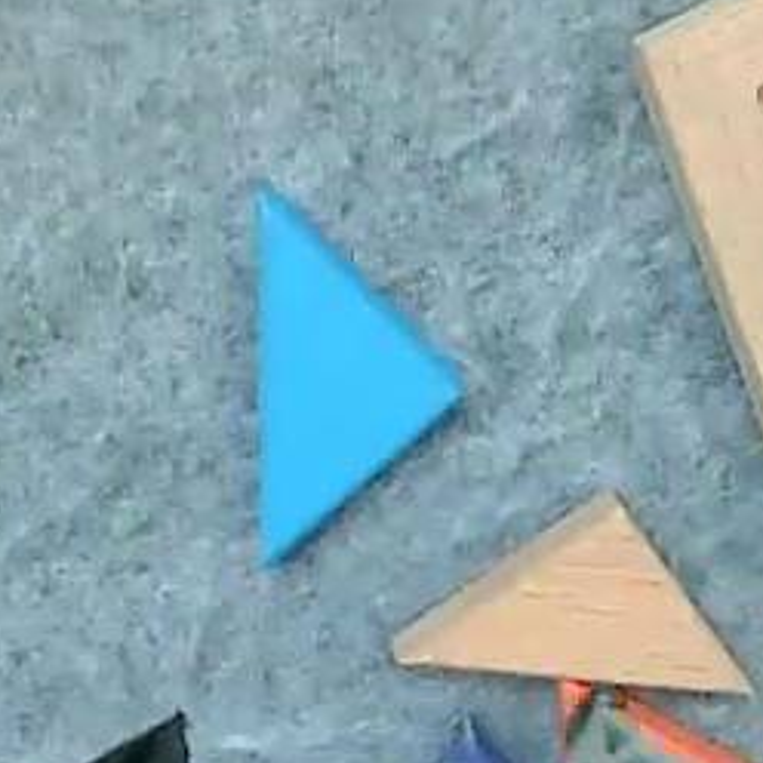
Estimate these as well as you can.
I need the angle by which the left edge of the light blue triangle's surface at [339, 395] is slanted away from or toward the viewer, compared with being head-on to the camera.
0 degrees.

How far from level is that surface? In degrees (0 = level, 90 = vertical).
1 degree.

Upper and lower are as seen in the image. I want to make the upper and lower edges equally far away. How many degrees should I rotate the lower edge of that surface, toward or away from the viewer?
Turn it toward the viewer by 19 degrees.

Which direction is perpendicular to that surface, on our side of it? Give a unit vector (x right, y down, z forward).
x=0.03, y=0.31, z=-0.95

